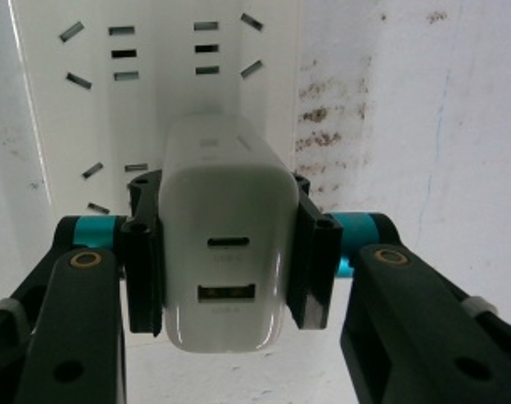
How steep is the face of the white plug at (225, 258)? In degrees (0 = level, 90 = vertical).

6 degrees

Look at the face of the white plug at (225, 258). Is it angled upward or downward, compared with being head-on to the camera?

down

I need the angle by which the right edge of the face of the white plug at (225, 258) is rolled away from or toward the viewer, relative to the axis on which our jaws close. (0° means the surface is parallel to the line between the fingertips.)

away by 2 degrees

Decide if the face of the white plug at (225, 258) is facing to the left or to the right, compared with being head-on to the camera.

right

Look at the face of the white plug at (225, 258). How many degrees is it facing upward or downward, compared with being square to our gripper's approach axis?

down by 3 degrees

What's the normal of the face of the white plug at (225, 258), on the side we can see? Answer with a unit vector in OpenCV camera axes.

x=0.23, y=0.35, z=-0.91

